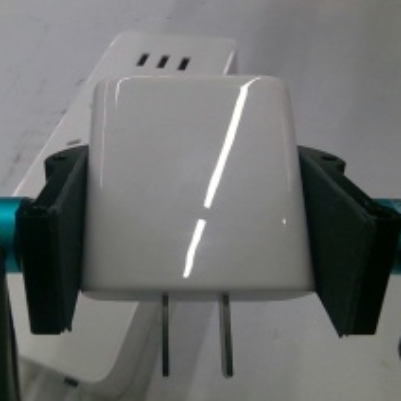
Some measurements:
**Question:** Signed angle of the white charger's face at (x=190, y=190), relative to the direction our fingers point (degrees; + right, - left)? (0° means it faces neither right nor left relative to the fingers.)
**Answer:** -7

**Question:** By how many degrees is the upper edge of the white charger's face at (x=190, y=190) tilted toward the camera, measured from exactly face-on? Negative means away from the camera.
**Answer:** -14

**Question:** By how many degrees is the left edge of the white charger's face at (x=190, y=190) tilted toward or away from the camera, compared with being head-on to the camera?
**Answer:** Away by 1 degree

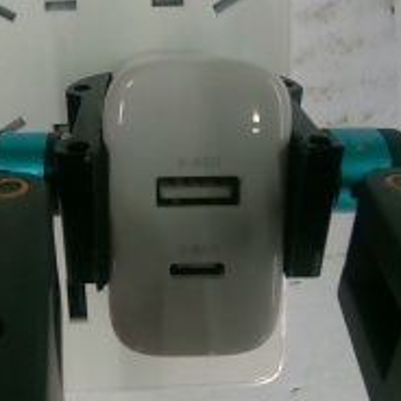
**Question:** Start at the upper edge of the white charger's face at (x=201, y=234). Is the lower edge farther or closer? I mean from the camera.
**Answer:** Farther

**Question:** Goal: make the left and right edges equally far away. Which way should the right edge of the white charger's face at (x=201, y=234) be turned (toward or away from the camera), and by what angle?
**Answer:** Turn it toward the camera by 7 degrees

